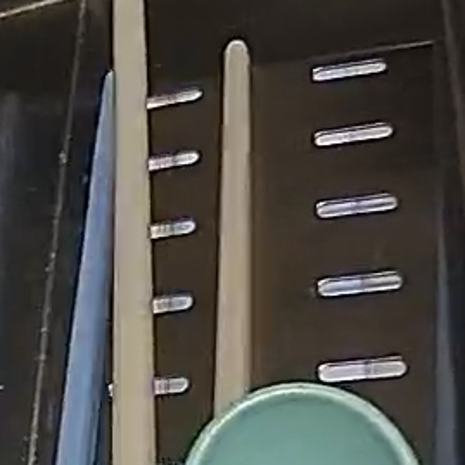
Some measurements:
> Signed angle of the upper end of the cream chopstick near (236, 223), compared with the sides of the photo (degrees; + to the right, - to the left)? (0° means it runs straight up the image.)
1
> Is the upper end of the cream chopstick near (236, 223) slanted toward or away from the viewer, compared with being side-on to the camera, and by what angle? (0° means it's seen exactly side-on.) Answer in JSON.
{"direction": "away", "degrees": 34}
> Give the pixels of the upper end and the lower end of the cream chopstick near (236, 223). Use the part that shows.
(237, 40) and (233, 407)
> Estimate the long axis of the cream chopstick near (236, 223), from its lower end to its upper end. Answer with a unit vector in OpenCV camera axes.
[0.01, -0.84, 0.54]
